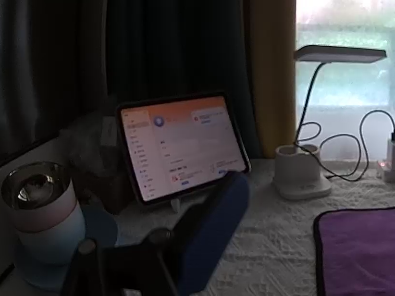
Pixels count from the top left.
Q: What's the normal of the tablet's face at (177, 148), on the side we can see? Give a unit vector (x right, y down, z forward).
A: (0.37, -0.20, -0.91)
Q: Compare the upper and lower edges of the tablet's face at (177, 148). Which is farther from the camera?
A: Upper.
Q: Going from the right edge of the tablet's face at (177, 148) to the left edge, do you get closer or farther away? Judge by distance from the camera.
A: Closer.
